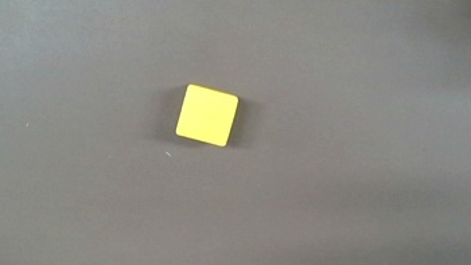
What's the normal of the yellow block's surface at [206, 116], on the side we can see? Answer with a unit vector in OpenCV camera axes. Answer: (0.09, 0.15, -0.98)
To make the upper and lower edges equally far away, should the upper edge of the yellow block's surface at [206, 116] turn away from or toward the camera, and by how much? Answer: Turn it 7° away from the camera
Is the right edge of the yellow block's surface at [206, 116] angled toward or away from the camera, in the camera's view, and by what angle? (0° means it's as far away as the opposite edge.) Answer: 2° away
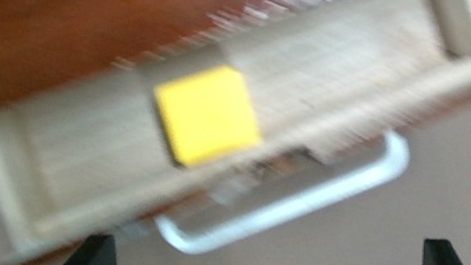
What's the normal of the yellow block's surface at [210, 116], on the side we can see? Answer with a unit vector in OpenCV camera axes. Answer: (0.01, 0.04, -1.00)
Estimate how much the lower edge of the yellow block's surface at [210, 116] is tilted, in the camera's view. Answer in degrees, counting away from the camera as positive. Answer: 1
